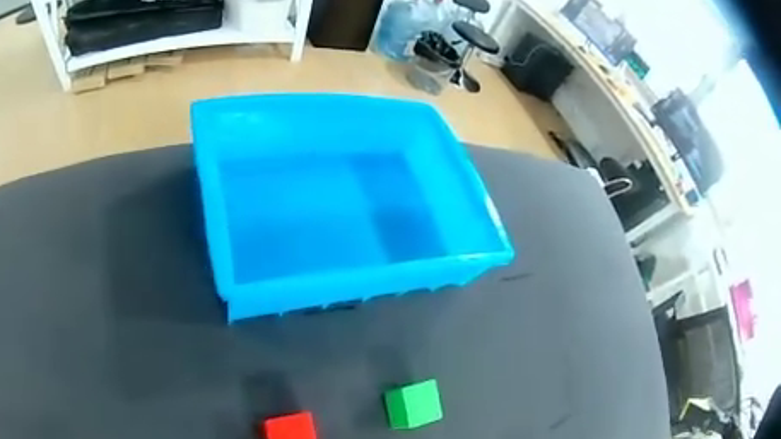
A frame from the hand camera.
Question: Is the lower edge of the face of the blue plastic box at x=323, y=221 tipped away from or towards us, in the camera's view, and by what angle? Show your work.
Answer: Normal (right, down, forward): (0.43, -0.50, -0.75)
Result: 32 deg towards

